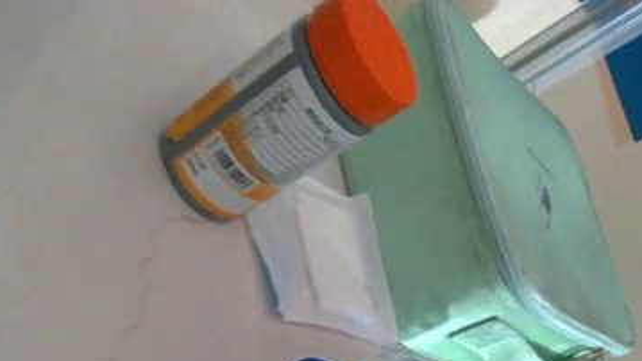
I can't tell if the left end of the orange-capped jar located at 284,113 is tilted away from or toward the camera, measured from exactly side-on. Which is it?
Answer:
away
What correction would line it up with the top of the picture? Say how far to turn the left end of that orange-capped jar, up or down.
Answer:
turn it up by 33 deg
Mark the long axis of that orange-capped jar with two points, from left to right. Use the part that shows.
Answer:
173,185 and 400,37
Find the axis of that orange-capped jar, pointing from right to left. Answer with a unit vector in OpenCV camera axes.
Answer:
(-0.79, 0.42, 0.44)
